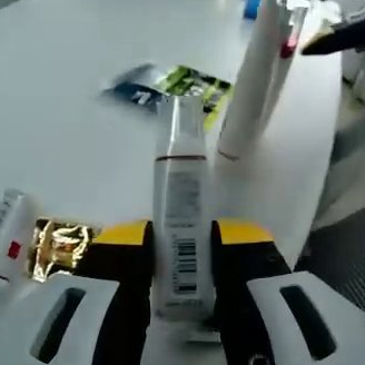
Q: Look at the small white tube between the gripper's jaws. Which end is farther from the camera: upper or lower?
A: Upper.
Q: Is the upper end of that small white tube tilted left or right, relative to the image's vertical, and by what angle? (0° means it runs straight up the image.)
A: 1° left.
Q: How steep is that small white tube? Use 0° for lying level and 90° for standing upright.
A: 15°.
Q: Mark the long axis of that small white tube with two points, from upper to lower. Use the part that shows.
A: [181, 97] and [183, 321]
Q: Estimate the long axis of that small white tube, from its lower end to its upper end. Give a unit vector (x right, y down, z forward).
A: x=-0.01, y=-0.96, z=0.28
